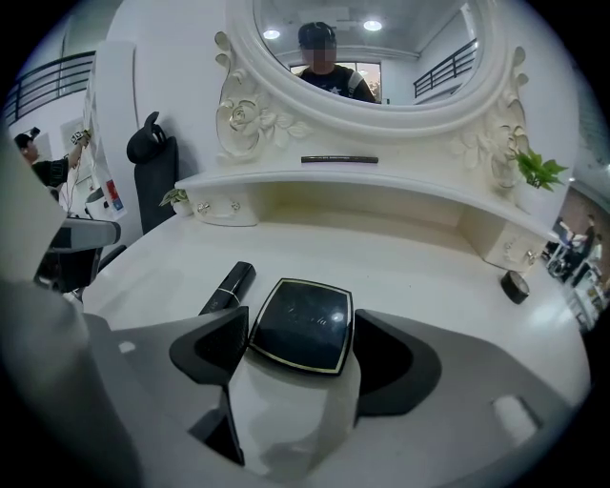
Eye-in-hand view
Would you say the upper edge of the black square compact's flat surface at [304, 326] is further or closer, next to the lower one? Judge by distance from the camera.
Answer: further
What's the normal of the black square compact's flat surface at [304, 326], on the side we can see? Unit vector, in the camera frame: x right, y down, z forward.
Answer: [-0.05, -0.78, -0.62]
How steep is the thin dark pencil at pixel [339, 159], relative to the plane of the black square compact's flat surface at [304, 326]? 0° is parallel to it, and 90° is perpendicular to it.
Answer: 1 degree
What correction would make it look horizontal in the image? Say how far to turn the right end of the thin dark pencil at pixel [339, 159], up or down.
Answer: turn it 1 degree up
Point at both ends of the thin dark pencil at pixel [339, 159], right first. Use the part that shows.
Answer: [377, 161] and [301, 159]
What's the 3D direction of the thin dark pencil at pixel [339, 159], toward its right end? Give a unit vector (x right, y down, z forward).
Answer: [1.00, -0.03, -0.02]
